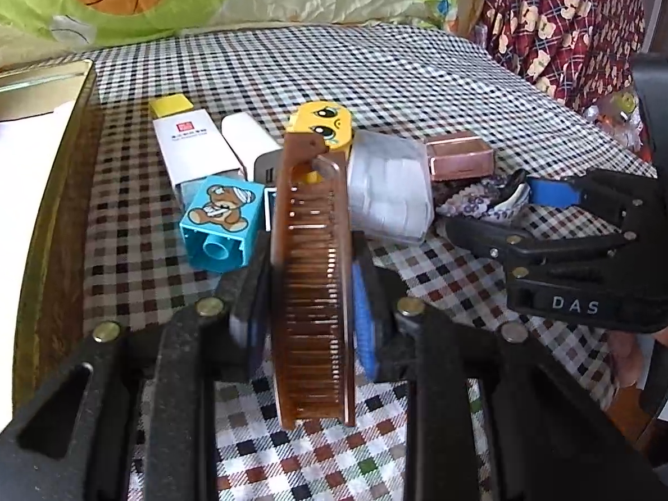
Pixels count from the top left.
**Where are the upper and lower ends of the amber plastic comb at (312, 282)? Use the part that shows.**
(313, 133) and (311, 430)

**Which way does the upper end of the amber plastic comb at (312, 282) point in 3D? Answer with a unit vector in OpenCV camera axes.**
x=-0.01, y=-0.99, z=0.16

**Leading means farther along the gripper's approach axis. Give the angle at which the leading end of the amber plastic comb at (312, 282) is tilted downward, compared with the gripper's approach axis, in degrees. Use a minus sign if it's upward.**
-49

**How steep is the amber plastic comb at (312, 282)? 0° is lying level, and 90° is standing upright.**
29°.

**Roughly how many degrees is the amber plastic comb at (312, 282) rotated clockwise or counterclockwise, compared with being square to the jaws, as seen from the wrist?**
CW by 1°.

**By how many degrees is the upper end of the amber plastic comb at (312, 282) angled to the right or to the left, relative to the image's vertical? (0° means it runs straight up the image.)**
0°.

